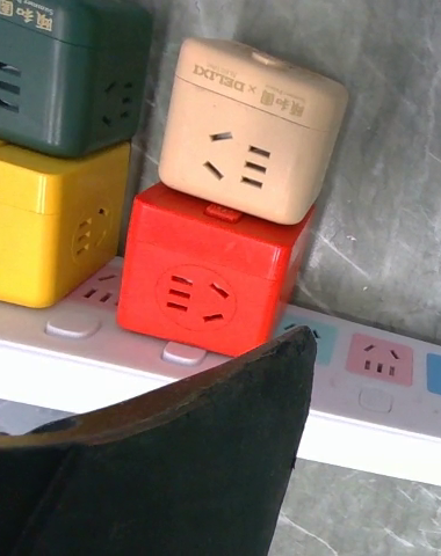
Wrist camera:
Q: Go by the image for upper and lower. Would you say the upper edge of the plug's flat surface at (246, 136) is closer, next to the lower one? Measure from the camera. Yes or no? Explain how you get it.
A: Normal (right, down, forward): x=-0.31, y=0.40, z=-0.87
Result: Yes.
